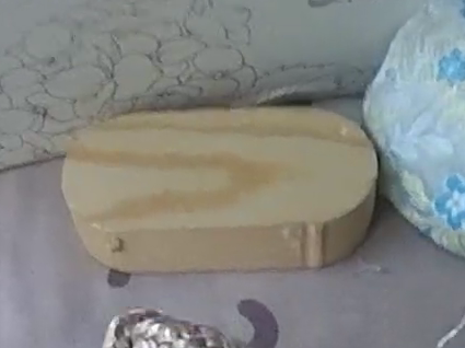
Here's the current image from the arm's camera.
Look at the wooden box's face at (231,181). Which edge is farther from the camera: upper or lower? Upper.
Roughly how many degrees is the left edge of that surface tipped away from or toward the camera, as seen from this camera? Away by 4 degrees.
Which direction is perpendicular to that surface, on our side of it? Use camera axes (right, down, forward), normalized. (-0.06, -0.59, -0.81)
